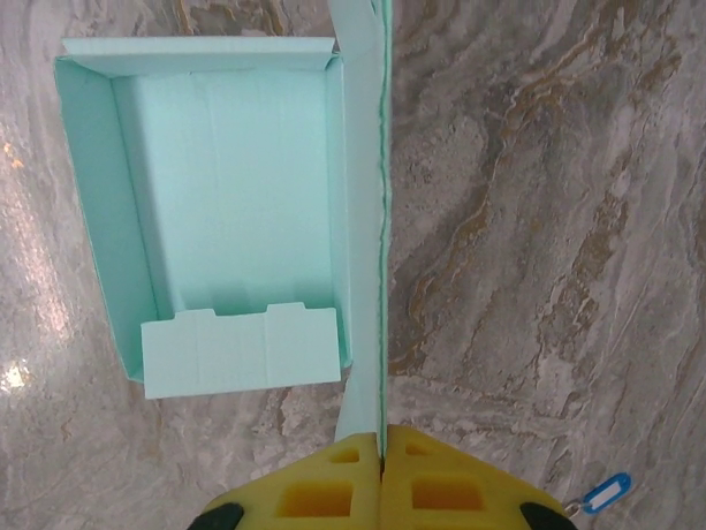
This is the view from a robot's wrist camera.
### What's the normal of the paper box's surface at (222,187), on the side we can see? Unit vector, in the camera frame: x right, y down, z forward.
x=0.16, y=0.30, z=-0.94

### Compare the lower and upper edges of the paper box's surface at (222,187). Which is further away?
the lower edge

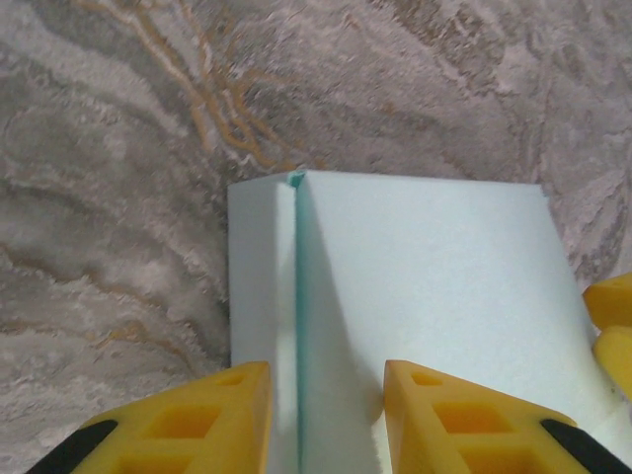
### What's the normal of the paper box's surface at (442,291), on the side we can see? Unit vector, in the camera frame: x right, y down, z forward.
x=0.54, y=-0.29, z=-0.79

